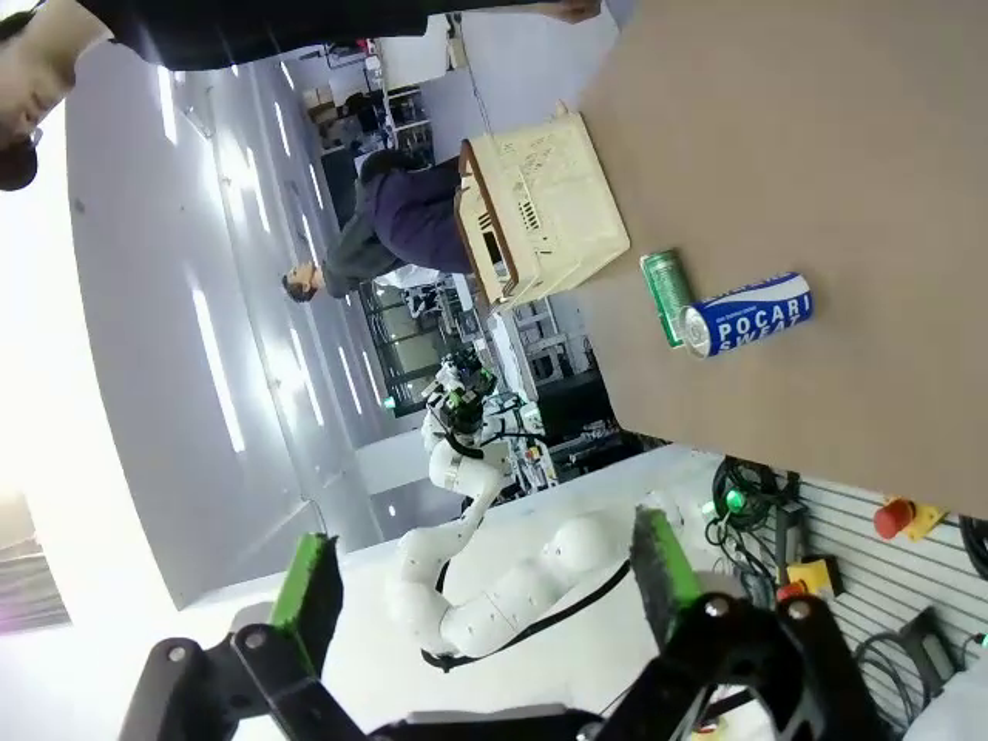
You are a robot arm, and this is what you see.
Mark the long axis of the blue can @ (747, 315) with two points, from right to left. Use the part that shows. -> (810, 292) and (683, 338)
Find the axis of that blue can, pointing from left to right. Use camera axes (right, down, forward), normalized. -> (0.94, -0.32, 0.06)
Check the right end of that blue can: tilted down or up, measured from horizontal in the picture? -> up
